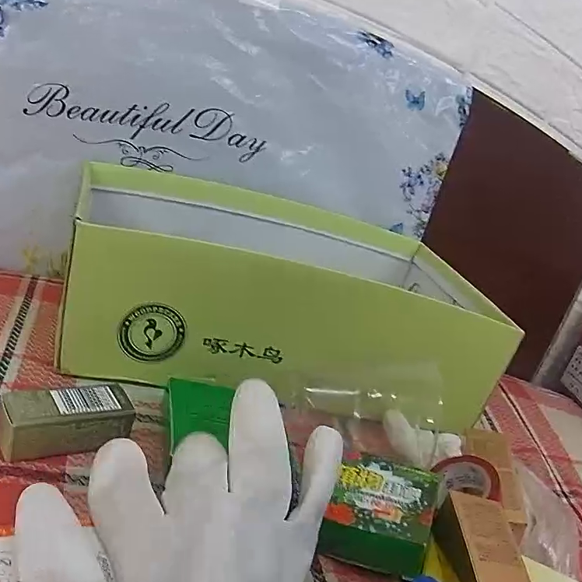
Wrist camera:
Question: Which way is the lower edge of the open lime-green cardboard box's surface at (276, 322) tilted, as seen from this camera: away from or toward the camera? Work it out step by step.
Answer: Normal (right, down, forward): x=0.25, y=0.45, z=-0.86
Result: Away.

